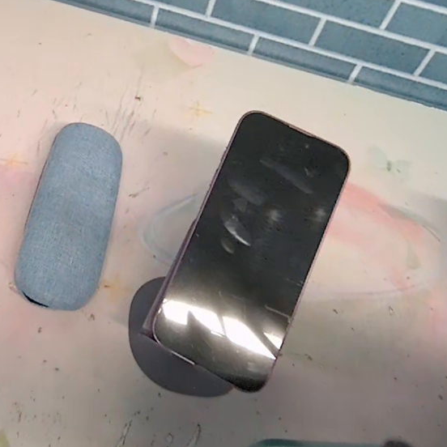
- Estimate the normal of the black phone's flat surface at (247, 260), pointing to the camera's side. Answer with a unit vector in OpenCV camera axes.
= (0.14, -0.11, -0.98)
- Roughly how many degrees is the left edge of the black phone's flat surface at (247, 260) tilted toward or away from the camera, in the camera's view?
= toward by 10°
